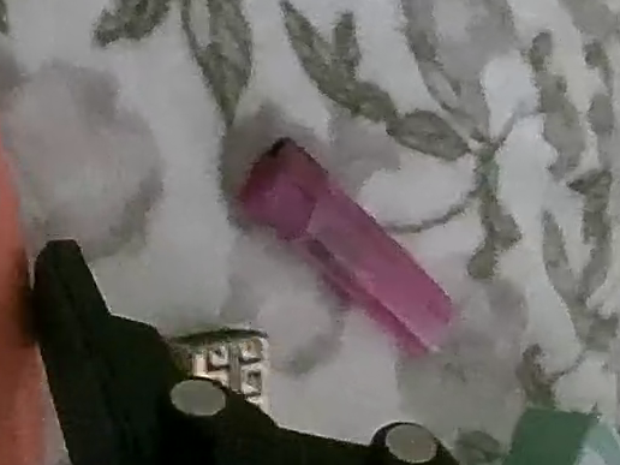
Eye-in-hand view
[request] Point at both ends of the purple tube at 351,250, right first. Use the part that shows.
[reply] 443,339 and 256,162
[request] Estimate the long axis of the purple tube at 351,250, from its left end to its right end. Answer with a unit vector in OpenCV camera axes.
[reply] x=0.61, y=0.52, z=0.60
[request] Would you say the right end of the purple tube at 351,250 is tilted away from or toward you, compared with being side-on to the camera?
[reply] Away from me.
